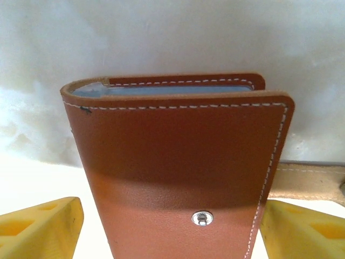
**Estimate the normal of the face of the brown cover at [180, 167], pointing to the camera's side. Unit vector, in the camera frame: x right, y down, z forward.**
[-0.04, 0.49, -0.87]

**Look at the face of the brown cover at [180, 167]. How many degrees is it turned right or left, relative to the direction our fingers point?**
left by 3 degrees

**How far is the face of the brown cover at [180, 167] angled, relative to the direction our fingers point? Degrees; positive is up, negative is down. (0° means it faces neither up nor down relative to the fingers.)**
-4

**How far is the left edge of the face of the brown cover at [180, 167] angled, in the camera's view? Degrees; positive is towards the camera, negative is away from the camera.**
-1

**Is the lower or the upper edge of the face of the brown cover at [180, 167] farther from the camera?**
the lower edge

